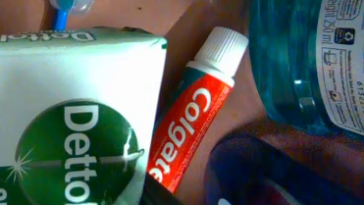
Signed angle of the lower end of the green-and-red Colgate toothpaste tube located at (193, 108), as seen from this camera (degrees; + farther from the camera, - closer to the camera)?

-2

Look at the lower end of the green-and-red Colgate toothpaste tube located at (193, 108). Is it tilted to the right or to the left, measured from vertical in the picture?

to the left

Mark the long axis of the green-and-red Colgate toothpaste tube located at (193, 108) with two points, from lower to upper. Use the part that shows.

(155, 182) and (232, 30)

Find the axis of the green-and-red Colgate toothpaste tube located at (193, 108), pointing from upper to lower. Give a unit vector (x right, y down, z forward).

x=-0.43, y=0.90, z=-0.03

